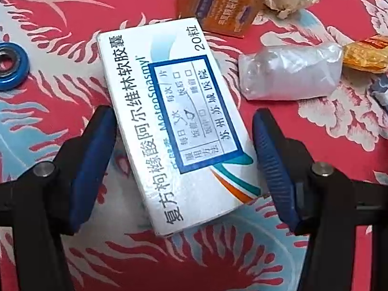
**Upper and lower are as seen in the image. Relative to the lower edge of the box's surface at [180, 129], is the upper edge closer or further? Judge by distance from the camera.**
Further

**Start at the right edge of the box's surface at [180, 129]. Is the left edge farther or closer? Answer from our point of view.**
Closer

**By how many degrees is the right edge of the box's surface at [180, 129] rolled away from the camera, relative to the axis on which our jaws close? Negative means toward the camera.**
12

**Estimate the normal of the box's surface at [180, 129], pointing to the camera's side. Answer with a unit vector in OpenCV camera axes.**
x=0.24, y=-0.22, z=-0.95

